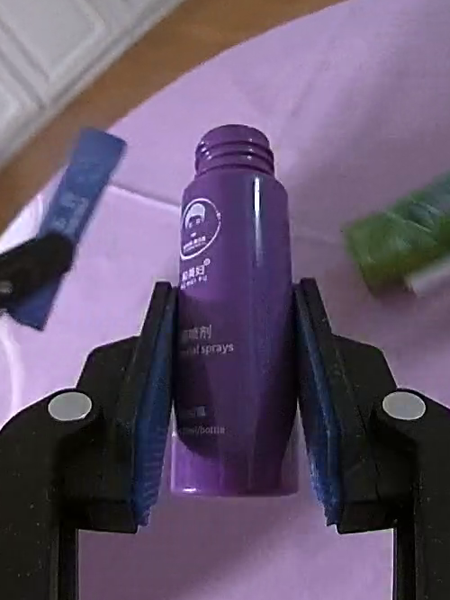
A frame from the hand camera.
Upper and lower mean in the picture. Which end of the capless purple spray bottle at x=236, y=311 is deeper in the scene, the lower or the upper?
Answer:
The upper end.
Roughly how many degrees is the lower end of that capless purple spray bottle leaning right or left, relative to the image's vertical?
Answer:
0°.
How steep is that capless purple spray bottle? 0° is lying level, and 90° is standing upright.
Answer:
15°.
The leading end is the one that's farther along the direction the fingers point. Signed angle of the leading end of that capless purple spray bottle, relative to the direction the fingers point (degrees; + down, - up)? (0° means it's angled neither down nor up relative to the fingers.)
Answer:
-45
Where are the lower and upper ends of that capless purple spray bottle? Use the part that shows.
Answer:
x=236, y=497 and x=234, y=124
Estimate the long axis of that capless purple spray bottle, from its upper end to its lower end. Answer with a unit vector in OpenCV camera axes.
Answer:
[0.00, 0.96, -0.29]
